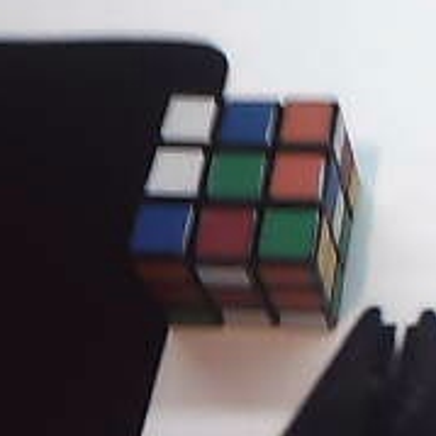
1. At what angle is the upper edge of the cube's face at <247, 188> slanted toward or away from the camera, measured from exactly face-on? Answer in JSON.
{"direction": "away", "degrees": 27}
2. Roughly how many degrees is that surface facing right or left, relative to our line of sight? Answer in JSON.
{"direction": "left", "degrees": 13}
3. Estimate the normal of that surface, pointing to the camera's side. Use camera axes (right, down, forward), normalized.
[-0.21, -0.43, -0.88]
